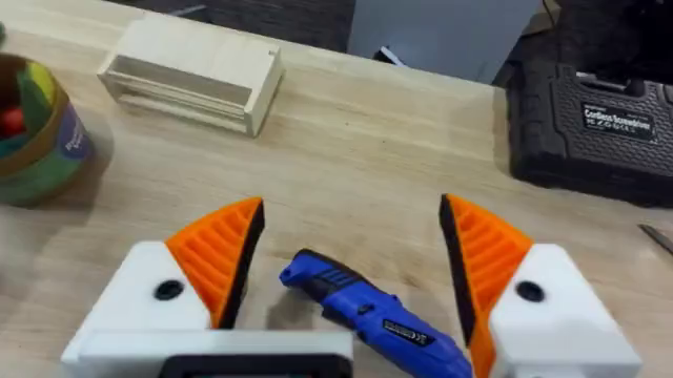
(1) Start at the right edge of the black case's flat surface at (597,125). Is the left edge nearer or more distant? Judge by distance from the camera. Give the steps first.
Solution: Normal (right, down, forward): (0.07, -0.42, -0.91)
Result: Nearer
